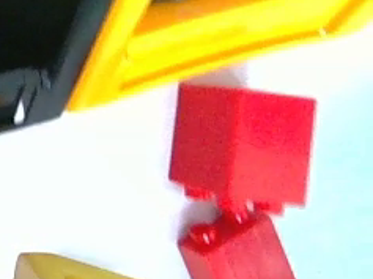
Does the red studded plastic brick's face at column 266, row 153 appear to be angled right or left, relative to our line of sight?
Right.
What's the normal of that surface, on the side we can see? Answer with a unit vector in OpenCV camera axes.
x=0.60, y=0.13, z=-0.79
